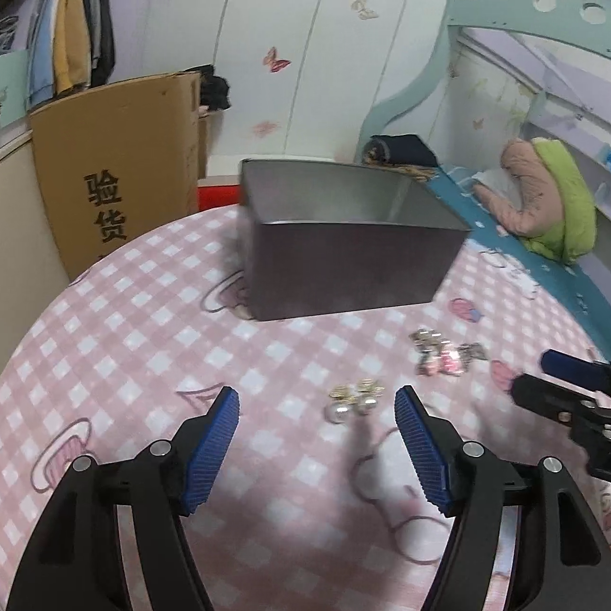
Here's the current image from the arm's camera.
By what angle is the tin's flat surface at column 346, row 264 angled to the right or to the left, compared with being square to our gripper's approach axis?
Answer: 20 deg right
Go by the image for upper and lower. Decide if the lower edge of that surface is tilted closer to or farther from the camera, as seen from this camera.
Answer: Farther
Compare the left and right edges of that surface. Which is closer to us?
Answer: Left
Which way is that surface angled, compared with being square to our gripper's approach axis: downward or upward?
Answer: Down
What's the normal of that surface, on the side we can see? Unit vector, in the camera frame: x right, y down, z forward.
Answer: (0.26, 0.72, -0.64)
